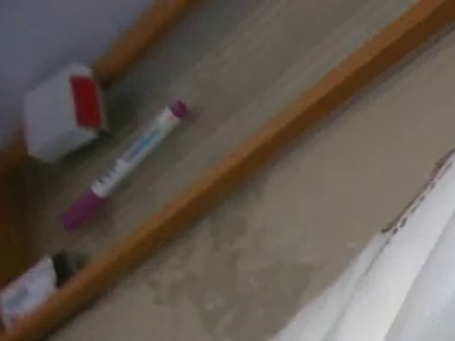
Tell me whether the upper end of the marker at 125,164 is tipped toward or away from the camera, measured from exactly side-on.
Toward

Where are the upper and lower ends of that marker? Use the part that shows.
184,103 and 64,227

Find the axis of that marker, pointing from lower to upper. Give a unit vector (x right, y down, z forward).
(0.64, -0.64, -0.43)

